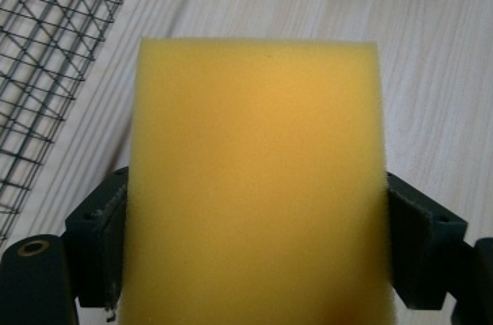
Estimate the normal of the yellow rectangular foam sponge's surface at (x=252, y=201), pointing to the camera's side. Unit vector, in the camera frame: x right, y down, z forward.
(0.10, -0.13, -0.99)
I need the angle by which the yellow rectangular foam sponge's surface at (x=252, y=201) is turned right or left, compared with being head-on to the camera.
Right by 7°.
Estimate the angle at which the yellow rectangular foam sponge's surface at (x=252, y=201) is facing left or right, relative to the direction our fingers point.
Right by 1°.
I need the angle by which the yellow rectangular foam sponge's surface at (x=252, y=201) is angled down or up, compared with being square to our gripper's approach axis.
Up by 26°.
